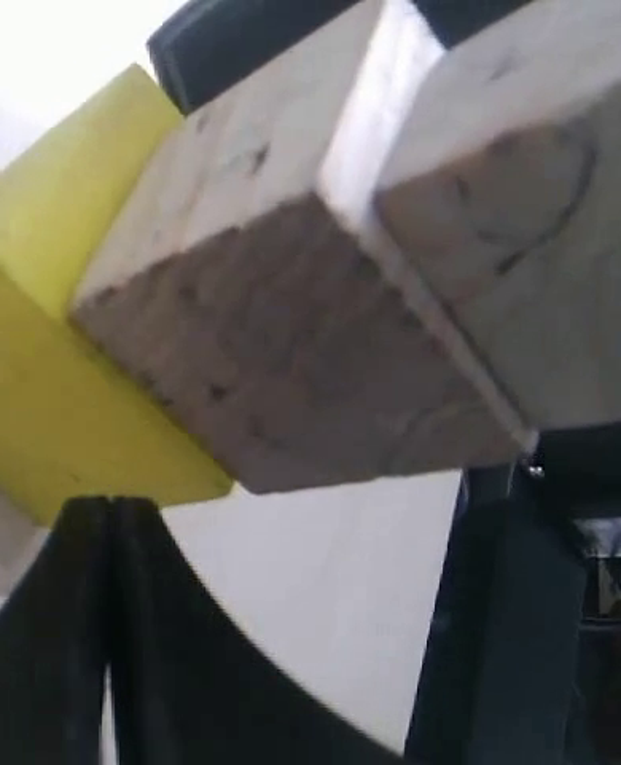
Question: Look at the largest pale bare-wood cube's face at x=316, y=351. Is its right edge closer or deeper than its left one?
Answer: closer

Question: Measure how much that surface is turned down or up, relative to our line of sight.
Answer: down by 46 degrees

